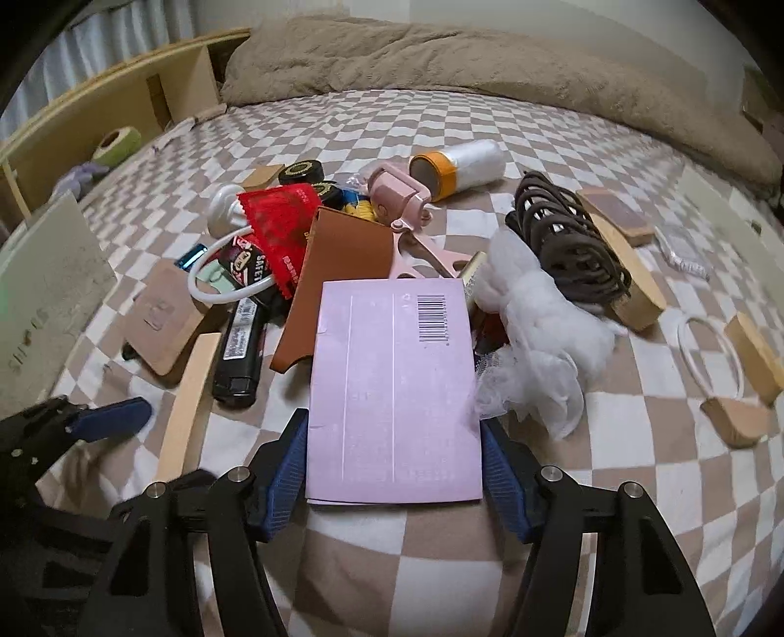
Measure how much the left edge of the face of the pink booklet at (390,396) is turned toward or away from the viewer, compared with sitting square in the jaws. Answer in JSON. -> {"direction": "away", "degrees": 2}
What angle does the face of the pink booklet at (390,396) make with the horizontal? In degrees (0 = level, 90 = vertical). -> 9°
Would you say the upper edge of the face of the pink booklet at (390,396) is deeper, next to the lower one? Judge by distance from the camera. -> Yep
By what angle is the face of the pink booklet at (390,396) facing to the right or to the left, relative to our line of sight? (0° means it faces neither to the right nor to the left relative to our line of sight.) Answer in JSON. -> {"direction": "left", "degrees": 3}
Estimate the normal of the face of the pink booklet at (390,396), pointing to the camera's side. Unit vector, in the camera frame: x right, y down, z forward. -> [-0.05, -0.49, -0.87]
